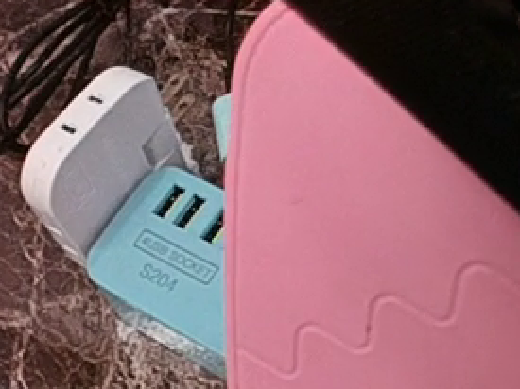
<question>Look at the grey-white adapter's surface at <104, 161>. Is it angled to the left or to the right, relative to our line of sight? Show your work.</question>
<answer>Normal (right, down, forward): [0.77, 0.38, -0.51]
Result: Right</answer>
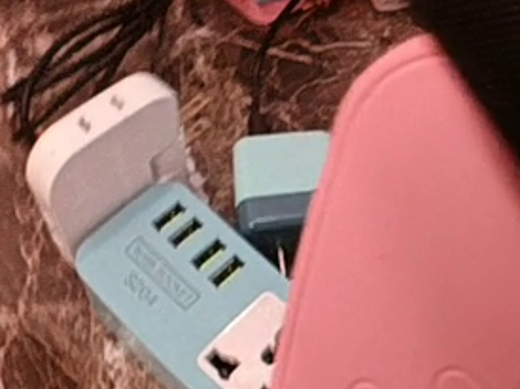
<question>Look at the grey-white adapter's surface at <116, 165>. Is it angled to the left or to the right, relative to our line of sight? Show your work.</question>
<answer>Normal (right, down, forward): [0.65, 0.55, -0.52]
Result: Right</answer>
